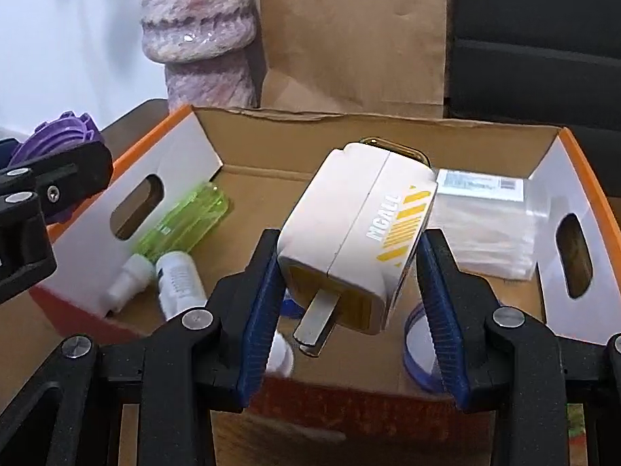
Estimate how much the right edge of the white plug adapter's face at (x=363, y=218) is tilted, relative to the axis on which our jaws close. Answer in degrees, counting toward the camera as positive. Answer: 1
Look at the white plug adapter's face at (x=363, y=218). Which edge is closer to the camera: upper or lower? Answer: Lower
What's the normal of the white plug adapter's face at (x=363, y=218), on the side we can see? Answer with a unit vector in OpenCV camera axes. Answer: [-0.10, -0.42, -0.90]
